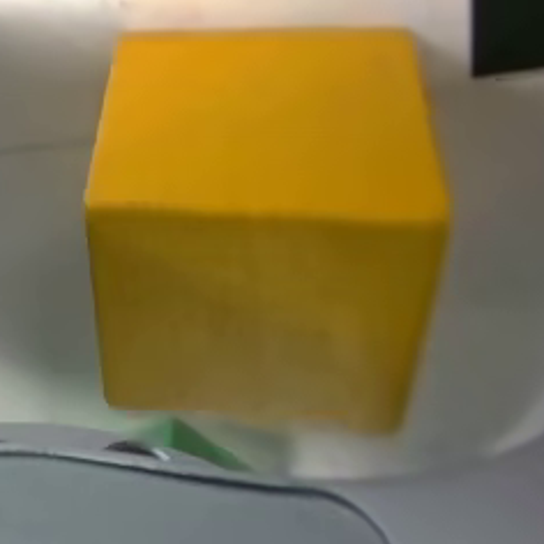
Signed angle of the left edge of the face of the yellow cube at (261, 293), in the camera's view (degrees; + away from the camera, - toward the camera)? 0
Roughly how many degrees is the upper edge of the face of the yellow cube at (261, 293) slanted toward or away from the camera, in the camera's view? Toward by 43 degrees
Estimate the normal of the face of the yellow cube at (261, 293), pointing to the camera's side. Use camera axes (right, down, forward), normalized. (0.01, 0.66, -0.75)
